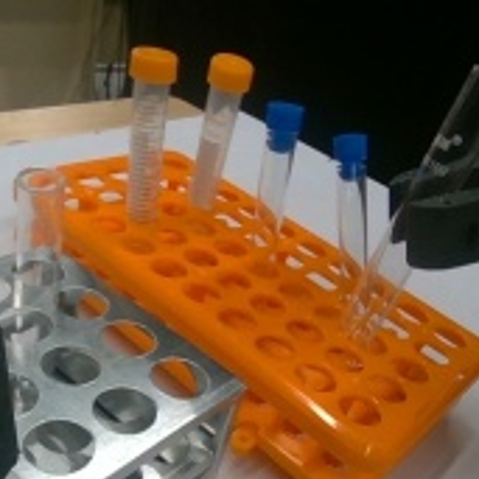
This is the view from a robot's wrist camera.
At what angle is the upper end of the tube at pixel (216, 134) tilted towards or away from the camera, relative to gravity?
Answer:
Towards by 8 degrees
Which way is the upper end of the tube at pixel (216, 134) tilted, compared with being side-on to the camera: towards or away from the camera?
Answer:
Towards
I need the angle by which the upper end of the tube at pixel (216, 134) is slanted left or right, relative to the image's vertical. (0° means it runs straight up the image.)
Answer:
Right by 13 degrees
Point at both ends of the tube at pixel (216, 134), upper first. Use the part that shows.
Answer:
(234, 54) and (199, 208)
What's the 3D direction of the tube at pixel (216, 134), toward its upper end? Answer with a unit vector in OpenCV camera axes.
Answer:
[0.23, -0.78, -0.59]
